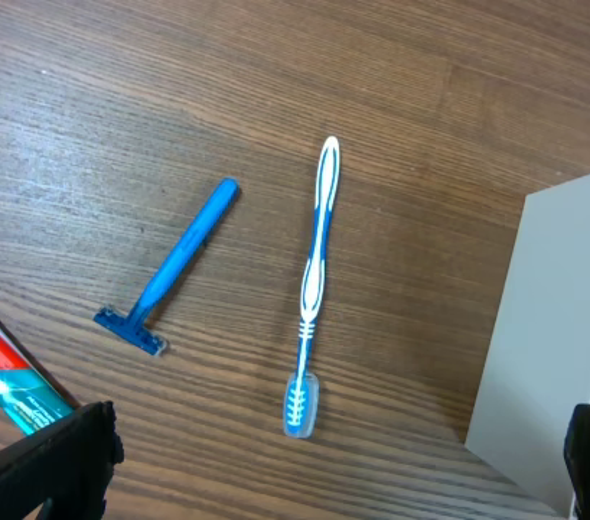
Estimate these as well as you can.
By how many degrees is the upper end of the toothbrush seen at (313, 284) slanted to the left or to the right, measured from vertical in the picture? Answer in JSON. {"direction": "right", "degrees": 8}
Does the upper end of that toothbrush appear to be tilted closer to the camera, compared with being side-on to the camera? No
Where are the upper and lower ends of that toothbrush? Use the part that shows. (333, 136) and (293, 437)
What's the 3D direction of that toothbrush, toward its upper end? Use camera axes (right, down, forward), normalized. [0.14, -0.97, 0.18]
